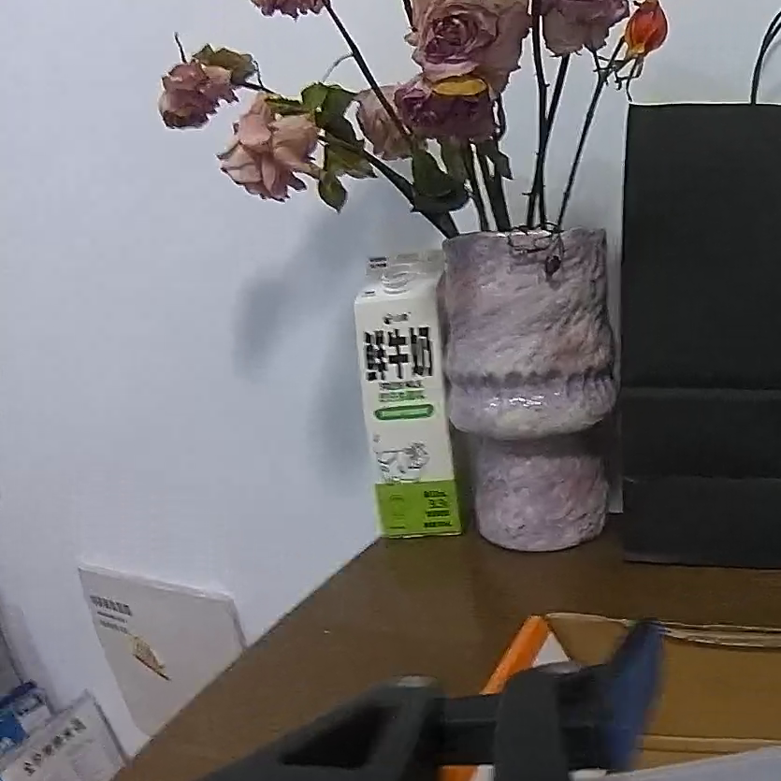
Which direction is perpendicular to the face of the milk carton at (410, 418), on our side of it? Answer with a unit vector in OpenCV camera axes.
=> x=-0.31, y=0.17, z=-0.94
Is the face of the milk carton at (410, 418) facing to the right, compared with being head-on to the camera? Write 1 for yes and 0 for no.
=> 0
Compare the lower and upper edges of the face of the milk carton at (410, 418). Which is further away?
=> The lower edge.
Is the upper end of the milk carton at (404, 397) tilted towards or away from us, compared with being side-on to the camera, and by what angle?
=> Towards us by 8 deg.
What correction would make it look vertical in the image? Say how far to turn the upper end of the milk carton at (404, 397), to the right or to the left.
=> Turn it to the right by 6 deg.
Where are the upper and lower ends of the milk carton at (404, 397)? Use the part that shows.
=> (394, 255) and (424, 538)
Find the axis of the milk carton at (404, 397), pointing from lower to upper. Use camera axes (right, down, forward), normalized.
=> x=-0.12, y=-0.98, z=-0.13
